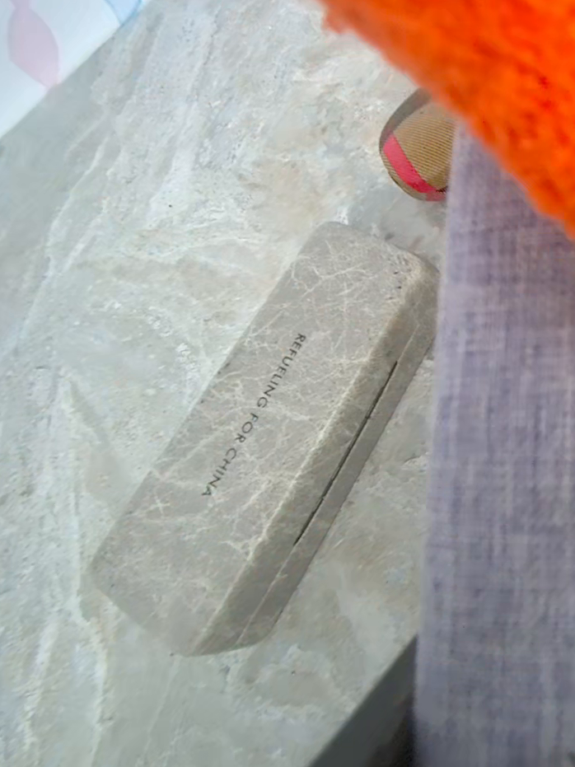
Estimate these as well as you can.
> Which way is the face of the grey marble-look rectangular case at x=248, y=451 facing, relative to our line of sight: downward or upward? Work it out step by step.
Normal (right, down, forward): [-0.65, -0.30, -0.70]
Result: Up
